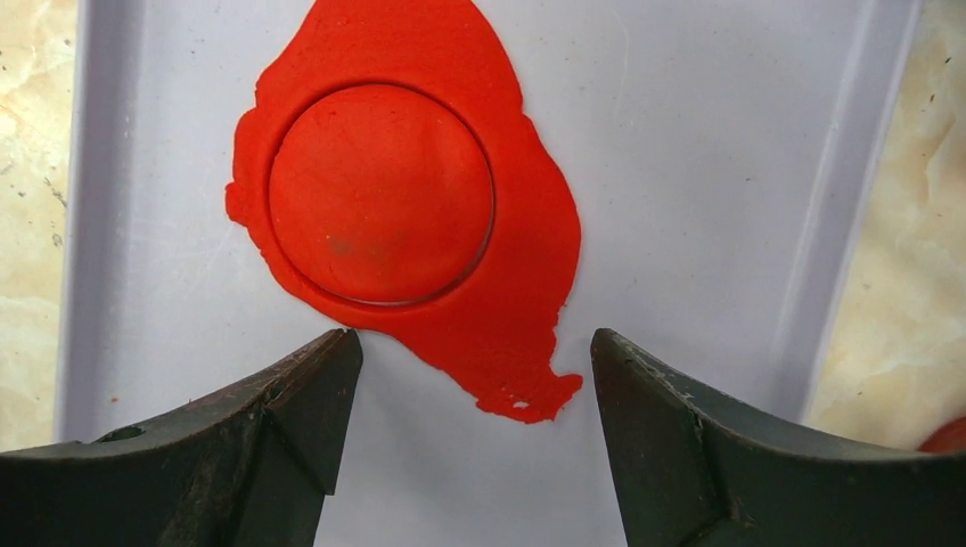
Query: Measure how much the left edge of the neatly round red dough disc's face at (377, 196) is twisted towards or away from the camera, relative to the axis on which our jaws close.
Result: 2° towards
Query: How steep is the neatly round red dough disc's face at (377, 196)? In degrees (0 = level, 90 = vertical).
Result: 2°
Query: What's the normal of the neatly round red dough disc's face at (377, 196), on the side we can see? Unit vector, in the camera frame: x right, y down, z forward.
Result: [0.04, 0.11, -0.99]
